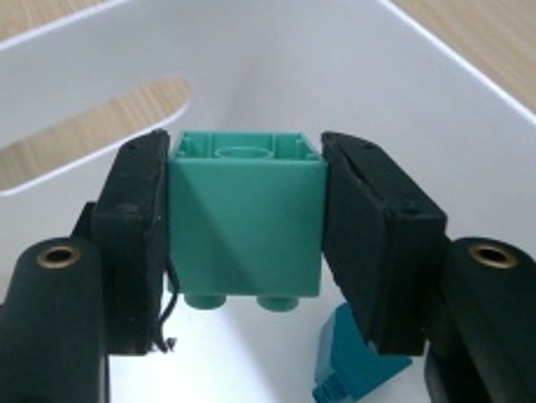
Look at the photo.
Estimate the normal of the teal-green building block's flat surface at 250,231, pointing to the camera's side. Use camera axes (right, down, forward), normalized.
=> x=0.06, y=0.31, z=-0.95
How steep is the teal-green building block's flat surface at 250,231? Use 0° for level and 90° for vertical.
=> 47 degrees
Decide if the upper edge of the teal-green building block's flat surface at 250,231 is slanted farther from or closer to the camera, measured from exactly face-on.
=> closer
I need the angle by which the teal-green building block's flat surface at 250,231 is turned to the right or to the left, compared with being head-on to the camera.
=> right by 1 degree
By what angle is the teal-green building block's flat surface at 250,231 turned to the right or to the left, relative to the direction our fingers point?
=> left by 4 degrees
